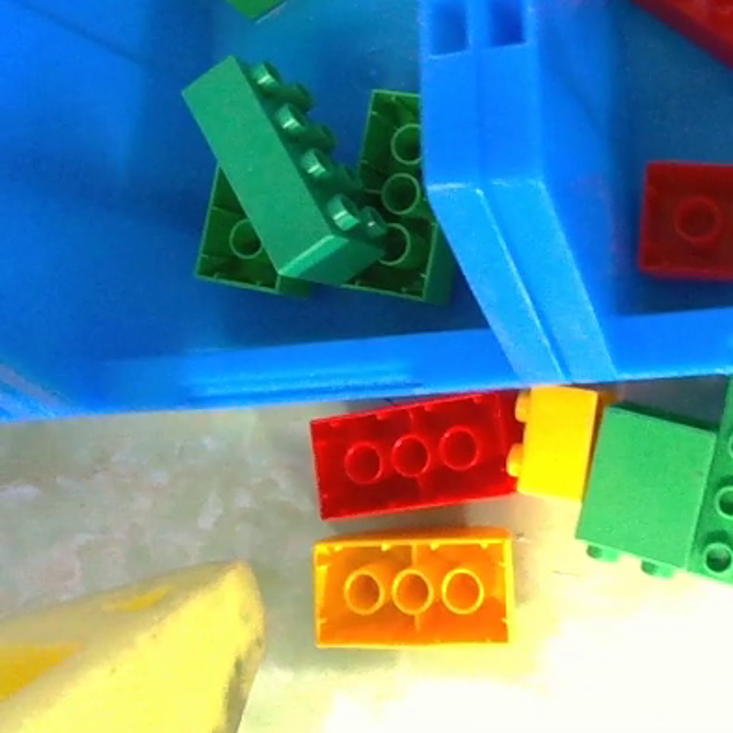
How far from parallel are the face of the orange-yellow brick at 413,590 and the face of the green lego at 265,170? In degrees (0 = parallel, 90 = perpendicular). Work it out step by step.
Normal (right, down, forward): x=-0.48, y=-0.05, z=-0.88
Other normal: x=-0.47, y=0.00, z=-0.88
Result: 3 degrees.
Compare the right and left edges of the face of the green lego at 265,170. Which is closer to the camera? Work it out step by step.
Normal (right, down, forward): x=-0.47, y=0.00, z=-0.88
Result: The right edge.
